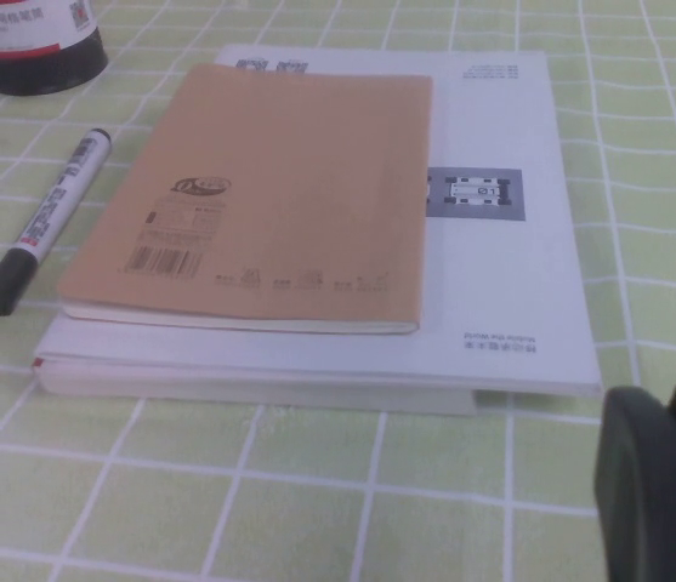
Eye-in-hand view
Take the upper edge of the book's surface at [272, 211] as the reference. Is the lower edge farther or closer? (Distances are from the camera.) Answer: Closer.
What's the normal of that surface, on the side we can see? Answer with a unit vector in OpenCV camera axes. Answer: (-0.03, -0.74, -0.67)
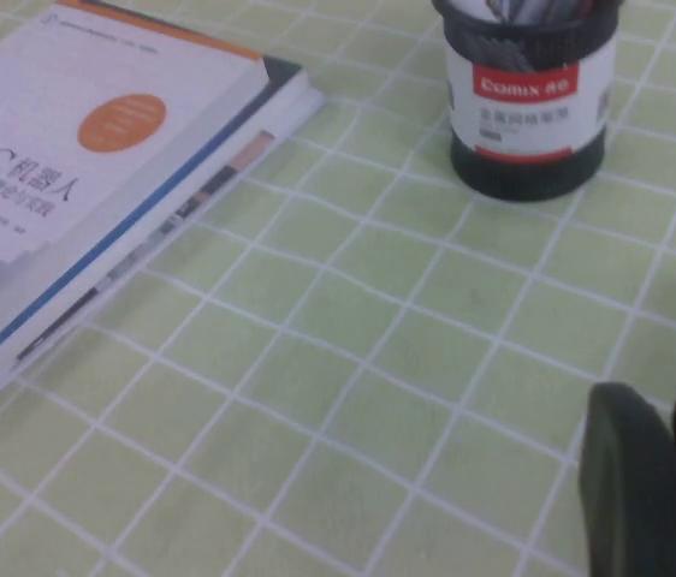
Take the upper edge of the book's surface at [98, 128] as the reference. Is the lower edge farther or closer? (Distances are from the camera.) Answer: Closer.
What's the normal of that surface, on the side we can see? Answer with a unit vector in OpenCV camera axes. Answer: (-0.16, -0.63, -0.76)
